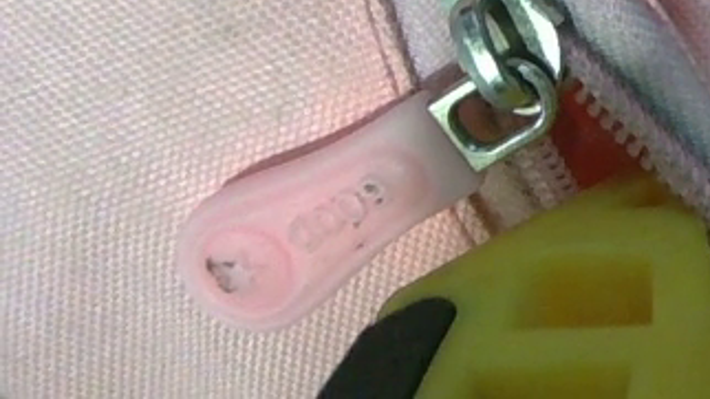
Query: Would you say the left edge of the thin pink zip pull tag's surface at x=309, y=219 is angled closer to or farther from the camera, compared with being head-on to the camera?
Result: Farther.
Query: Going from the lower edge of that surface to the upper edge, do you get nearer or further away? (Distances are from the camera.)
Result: Nearer.
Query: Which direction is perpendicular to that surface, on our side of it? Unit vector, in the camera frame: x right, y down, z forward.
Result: [-0.24, 0.37, -0.90]
